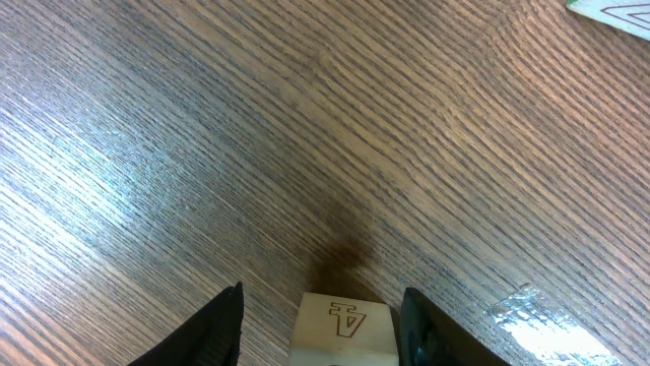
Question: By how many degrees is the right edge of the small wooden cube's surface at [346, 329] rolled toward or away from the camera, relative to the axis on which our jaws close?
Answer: away by 6 degrees

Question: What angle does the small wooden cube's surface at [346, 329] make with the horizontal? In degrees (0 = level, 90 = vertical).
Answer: 88 degrees

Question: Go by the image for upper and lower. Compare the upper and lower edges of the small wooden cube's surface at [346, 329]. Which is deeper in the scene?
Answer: upper

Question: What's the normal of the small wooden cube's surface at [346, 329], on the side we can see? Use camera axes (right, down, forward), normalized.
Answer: [0.12, -0.98, -0.13]

